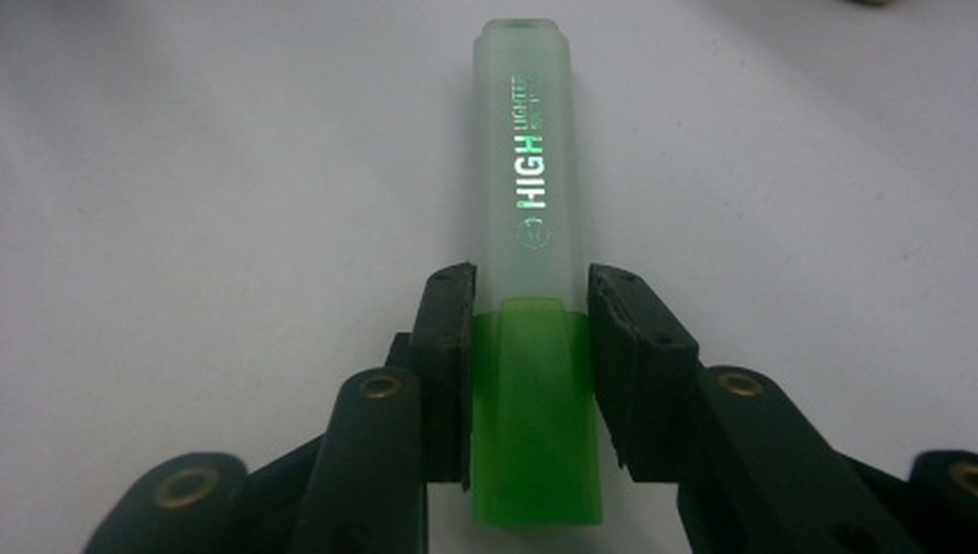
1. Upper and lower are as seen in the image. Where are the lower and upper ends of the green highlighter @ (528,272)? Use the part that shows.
(536,524) and (519,19)
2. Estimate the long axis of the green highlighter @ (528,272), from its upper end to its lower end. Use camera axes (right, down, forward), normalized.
[0.00, 0.93, -0.36]
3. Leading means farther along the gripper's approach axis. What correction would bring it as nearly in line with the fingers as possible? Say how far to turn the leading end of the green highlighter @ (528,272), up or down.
Turn it 51 degrees down
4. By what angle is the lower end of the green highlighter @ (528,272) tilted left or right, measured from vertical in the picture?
2 degrees right
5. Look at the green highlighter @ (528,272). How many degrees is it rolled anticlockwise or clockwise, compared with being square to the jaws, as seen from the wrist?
0 degrees
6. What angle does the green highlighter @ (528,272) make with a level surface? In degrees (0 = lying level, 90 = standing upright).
0 degrees
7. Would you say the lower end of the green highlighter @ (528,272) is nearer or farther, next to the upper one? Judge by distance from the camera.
Nearer
